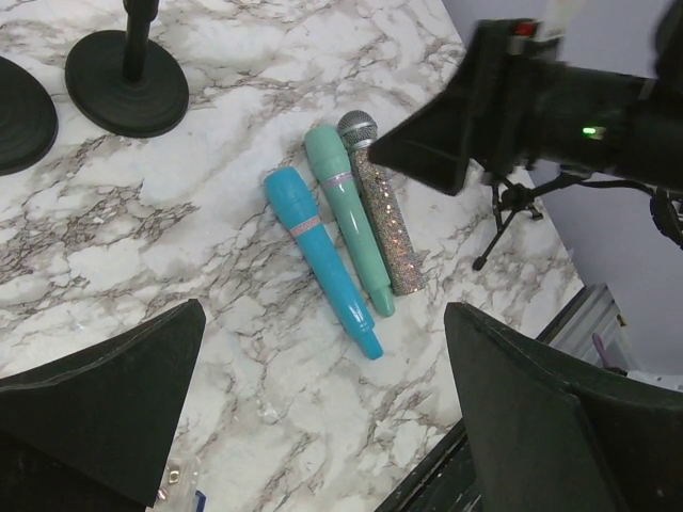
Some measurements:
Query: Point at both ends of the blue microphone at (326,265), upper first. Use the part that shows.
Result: (275,171) and (377,358)
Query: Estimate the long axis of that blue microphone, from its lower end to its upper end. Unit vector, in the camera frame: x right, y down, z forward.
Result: (-0.47, -0.87, -0.14)
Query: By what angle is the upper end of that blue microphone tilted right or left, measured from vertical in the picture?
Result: 29 deg left
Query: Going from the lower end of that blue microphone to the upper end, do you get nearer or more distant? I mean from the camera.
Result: nearer
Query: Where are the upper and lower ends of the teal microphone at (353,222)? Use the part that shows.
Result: (315,127) and (390,315)
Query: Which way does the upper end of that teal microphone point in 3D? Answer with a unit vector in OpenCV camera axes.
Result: (-0.37, -0.93, -0.05)
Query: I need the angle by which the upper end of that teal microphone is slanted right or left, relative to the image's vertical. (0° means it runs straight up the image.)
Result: 22 deg left
